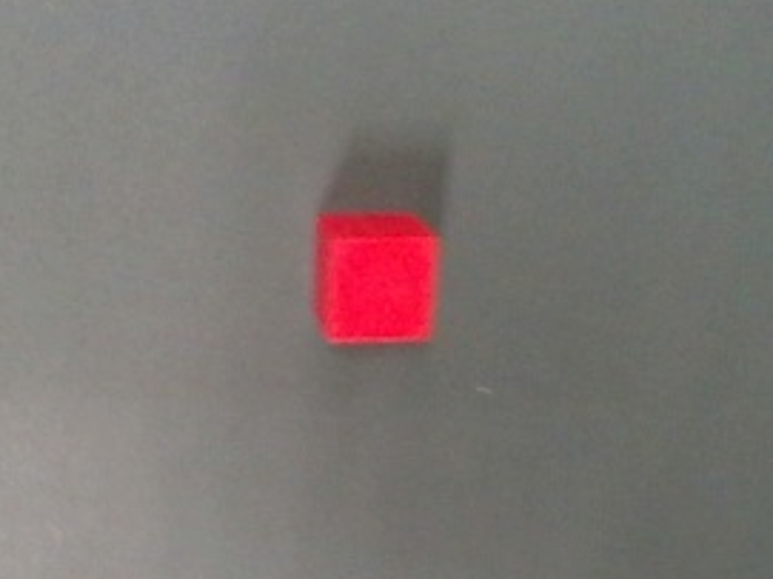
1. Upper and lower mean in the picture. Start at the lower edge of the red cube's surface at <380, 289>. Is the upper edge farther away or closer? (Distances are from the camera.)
closer
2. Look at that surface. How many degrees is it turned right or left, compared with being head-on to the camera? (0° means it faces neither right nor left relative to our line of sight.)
12° right
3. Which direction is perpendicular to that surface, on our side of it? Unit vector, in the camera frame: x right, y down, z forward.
[0.20, 0.29, -0.94]
